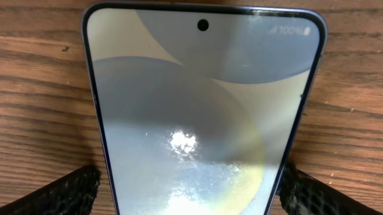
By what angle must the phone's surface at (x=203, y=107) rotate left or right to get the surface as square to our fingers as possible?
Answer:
Turn it right by 1°.
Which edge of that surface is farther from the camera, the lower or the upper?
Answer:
Lower.
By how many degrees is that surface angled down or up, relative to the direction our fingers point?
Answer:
0°.
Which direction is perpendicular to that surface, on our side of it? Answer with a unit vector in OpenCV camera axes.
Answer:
x=-0.02, y=0.43, z=-0.90
